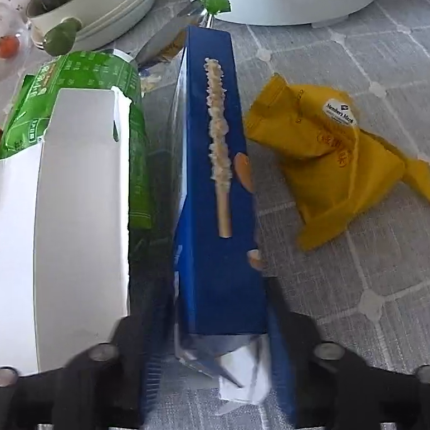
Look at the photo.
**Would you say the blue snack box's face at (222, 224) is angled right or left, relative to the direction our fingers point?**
Right

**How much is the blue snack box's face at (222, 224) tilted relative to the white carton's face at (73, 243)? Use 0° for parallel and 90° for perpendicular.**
8°

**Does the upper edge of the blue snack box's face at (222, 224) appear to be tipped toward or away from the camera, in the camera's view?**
Away from the camera

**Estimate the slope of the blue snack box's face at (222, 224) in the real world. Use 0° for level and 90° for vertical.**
25°

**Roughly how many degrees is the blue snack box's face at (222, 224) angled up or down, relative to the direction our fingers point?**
Up by 43°

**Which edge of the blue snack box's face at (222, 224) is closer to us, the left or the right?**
The left edge

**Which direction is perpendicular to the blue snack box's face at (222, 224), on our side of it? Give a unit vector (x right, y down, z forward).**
x=0.20, y=-0.42, z=-0.88

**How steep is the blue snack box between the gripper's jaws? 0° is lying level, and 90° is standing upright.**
1°

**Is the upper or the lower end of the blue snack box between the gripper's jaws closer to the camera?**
The lower end

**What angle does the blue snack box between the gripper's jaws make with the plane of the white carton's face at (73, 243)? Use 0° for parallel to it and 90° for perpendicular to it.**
8°

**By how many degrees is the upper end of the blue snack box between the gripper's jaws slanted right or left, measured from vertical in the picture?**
Left by 3°

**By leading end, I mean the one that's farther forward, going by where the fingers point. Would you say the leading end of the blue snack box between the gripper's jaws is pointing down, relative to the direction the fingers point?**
Nope

